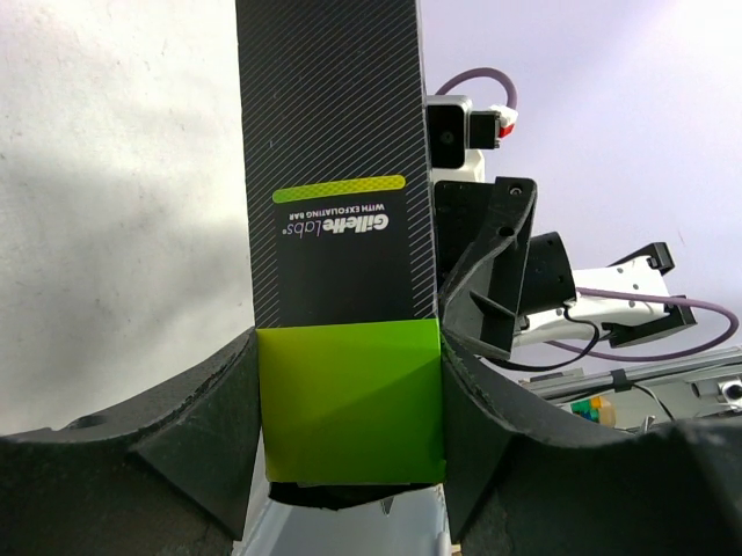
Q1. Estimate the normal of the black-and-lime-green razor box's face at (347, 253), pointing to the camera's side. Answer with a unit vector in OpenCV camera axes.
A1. [-0.16, -0.07, -0.98]

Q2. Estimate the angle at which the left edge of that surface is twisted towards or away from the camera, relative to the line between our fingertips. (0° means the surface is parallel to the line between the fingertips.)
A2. Away by 9°.

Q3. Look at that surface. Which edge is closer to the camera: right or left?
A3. Right.

